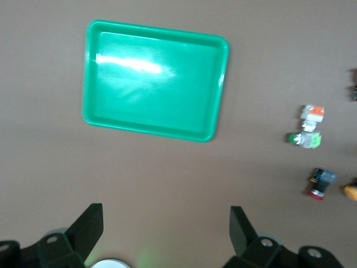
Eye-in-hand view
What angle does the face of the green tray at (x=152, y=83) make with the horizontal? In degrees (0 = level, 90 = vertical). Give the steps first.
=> Normal (right, down, forward): [-0.07, 0.20, -0.98]
Up: [-0.06, 0.20, -0.98]
Result: 0 degrees
